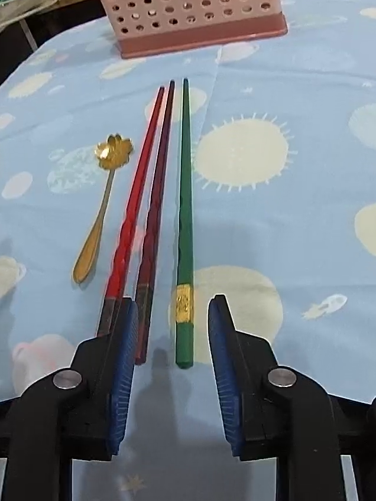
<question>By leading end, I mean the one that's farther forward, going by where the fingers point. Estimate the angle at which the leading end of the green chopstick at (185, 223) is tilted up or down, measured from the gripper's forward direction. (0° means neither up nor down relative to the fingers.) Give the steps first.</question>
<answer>Ends: upper (185, 79); lower (183, 368)
Axis, lower to upper (right, down, forward): x=0.00, y=-0.81, z=0.58
Fingers: x=-0.04, y=-0.34, z=0.94
Result: Up by 35°</answer>
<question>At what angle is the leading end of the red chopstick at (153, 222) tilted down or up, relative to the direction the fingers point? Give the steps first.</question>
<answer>Ends: upper (172, 81); lower (137, 364)
Axis, lower to upper (right, down, forward): x=0.04, y=-0.81, z=0.58
Fingers: x=-0.04, y=-0.34, z=0.94
Result: Up by 35°</answer>
